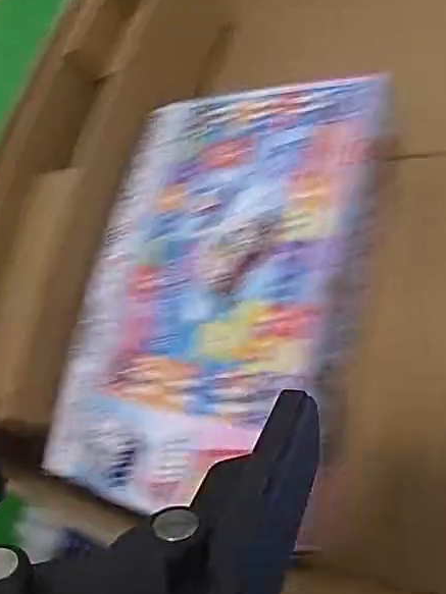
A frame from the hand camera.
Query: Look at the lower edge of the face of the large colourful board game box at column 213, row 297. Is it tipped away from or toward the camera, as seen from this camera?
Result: Toward
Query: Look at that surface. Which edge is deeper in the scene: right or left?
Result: Left
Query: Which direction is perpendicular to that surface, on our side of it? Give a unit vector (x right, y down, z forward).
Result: (-0.59, -0.37, -0.72)
